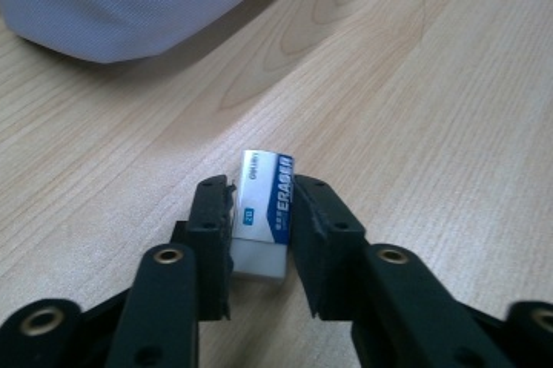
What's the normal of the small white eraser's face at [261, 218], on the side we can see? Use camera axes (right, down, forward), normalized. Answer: [0.19, -0.39, -0.90]
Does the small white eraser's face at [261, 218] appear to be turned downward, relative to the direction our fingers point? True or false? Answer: False.
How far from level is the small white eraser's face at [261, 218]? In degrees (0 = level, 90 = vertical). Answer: 6 degrees.
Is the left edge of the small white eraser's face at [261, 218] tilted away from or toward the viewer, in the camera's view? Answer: Toward.
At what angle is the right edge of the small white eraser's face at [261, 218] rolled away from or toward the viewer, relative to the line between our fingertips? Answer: Away by 3 degrees.
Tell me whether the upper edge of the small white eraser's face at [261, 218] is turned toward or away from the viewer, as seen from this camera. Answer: Away.
